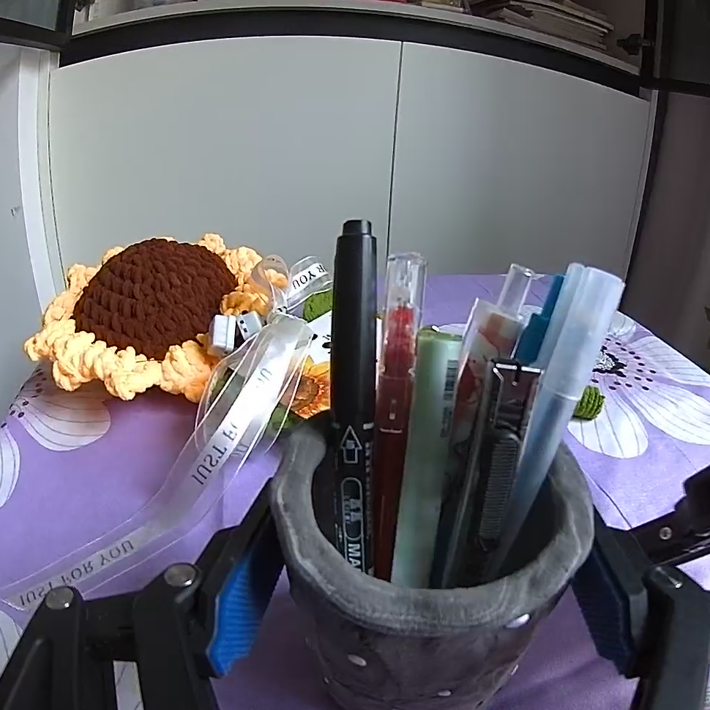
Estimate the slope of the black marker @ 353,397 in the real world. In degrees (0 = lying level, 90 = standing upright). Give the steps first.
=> Ends: lower 354,573; upper 360,220
Axis, upper to lower (right, down, forward): [-0.03, 1.00, 0.06]
Up: [0.01, -0.88, -0.47]
Result: 65 degrees
